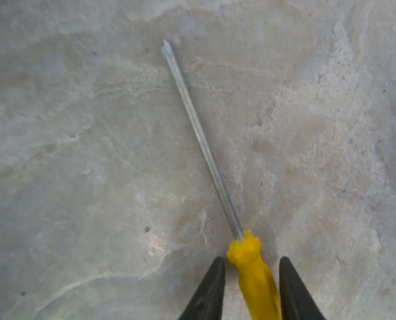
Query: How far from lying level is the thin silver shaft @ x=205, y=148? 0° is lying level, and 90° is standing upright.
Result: 1°
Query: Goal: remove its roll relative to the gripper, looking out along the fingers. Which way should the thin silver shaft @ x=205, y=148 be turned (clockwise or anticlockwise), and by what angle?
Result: turn it 21° clockwise
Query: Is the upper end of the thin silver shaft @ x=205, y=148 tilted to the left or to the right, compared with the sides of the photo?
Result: left
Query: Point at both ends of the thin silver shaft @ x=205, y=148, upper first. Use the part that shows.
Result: x=163, y=39 and x=240, y=241
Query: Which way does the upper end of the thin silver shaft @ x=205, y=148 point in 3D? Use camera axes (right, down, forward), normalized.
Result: (-0.37, -0.93, -0.01)
